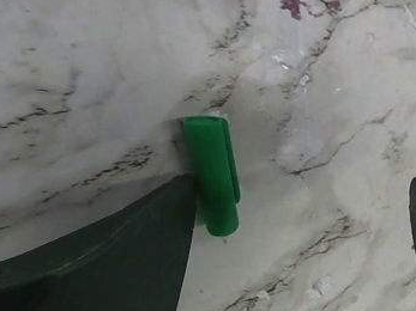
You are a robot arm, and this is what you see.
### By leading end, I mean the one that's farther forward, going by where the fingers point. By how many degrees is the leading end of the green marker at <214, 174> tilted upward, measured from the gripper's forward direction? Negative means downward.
64

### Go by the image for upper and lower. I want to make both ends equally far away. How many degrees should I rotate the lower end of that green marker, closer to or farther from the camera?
Turn it 29° closer to the camera.

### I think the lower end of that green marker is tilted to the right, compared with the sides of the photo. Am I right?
Yes.

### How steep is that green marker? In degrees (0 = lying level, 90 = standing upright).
2°.

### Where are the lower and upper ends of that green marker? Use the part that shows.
<225, 235> and <204, 114>

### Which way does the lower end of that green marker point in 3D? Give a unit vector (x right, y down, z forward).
[0.16, 0.88, 0.44]

